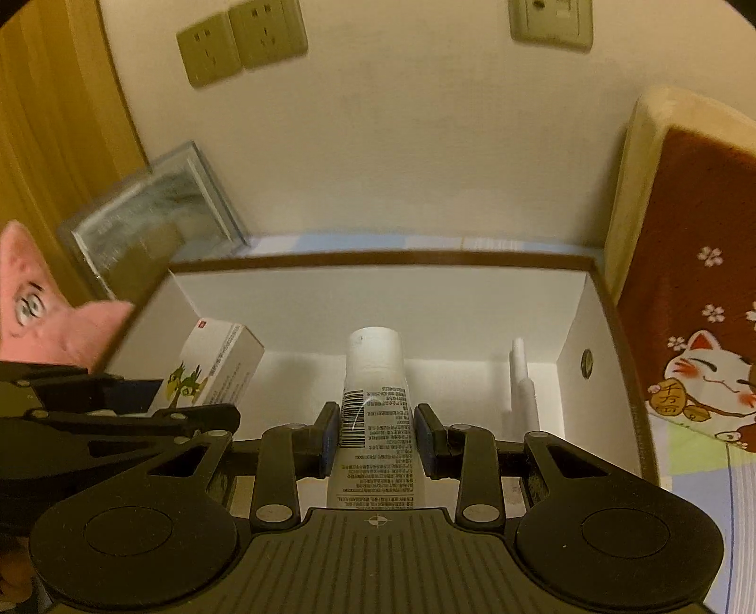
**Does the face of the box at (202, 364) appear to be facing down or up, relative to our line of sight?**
Up

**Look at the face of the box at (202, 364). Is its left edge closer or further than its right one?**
Further

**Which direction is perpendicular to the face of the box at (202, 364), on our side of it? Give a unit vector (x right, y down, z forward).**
[-0.16, -0.63, -0.76]

